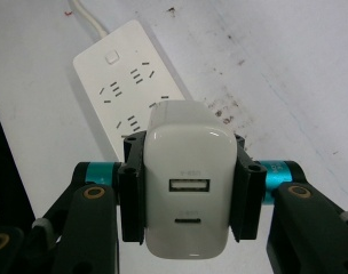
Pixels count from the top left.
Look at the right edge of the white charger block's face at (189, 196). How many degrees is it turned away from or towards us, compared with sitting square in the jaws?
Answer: towards us by 1°
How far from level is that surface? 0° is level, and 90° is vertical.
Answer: 27°
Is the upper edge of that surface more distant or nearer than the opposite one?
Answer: nearer
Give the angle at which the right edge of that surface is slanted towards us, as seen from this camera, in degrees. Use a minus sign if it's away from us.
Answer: -7
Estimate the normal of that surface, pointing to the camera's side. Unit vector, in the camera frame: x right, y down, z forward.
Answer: [0.05, 0.27, -0.96]
